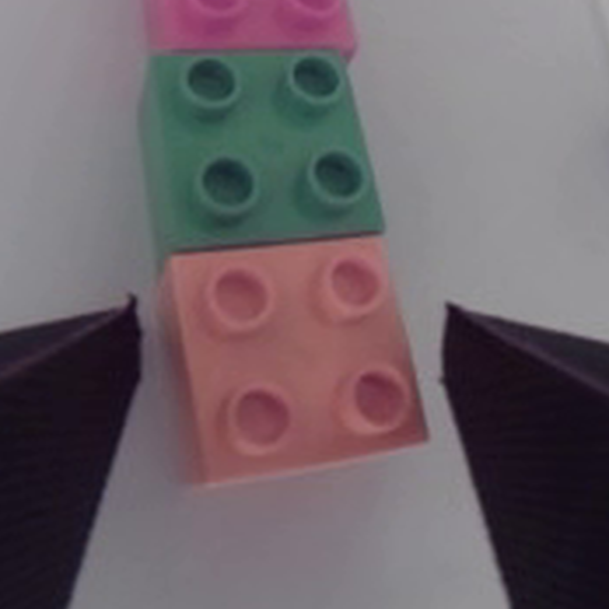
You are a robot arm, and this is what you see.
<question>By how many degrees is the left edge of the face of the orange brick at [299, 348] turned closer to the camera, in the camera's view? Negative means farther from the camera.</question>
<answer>12</answer>
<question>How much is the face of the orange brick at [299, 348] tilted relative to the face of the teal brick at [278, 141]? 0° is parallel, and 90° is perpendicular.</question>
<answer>0°</answer>
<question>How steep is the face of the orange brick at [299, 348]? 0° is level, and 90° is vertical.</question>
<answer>4°</answer>
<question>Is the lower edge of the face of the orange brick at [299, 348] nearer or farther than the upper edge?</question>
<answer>nearer</answer>
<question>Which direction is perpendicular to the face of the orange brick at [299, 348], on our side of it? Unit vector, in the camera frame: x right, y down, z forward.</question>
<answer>x=0.22, y=-0.24, z=-0.95</answer>
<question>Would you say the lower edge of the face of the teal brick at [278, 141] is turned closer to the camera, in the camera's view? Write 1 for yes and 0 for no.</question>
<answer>1</answer>
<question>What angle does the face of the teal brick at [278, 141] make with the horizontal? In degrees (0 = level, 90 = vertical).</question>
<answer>4°</answer>
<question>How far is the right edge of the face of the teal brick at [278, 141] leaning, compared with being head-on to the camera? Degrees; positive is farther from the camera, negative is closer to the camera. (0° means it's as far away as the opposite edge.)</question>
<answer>11</answer>
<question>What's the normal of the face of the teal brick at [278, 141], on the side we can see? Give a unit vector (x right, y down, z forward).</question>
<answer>x=0.21, y=-0.24, z=-0.95</answer>
